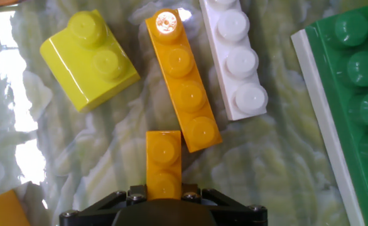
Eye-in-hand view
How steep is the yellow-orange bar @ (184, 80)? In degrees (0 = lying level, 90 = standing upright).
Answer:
3 degrees
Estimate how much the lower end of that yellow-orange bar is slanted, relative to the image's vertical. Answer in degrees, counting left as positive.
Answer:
-18
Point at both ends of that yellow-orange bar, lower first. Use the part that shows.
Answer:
(205, 148) and (161, 9)
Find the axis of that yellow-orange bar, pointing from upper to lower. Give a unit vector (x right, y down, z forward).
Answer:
(0.30, 0.95, 0.06)
